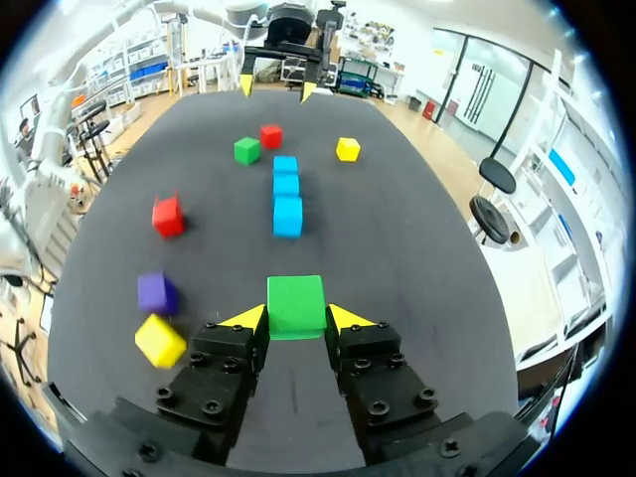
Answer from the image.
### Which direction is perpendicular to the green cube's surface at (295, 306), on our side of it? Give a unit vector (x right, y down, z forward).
[0.10, -0.53, -0.84]

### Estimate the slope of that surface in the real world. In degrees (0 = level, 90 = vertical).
6°

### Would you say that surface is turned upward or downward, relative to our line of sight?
upward

